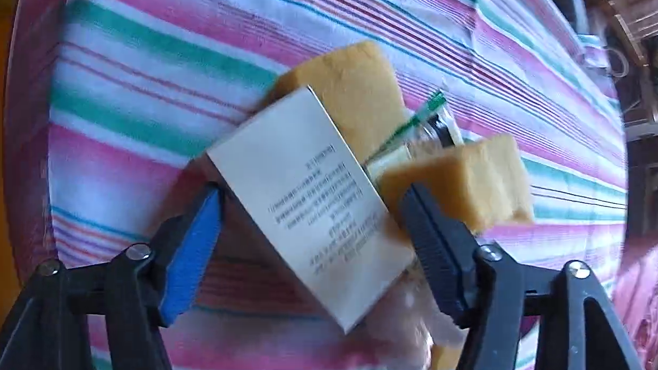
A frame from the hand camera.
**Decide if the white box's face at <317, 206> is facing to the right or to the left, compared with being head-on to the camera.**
To the right

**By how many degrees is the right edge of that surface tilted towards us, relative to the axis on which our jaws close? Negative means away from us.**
-24

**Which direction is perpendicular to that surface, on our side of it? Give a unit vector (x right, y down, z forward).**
x=0.46, y=0.02, z=-0.89

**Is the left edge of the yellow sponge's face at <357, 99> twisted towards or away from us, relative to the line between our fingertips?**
Towards us

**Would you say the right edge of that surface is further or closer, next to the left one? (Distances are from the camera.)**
Further

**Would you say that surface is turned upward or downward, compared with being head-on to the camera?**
Upward

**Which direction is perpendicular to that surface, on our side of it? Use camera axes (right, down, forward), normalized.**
x=0.45, y=-0.07, z=-0.89

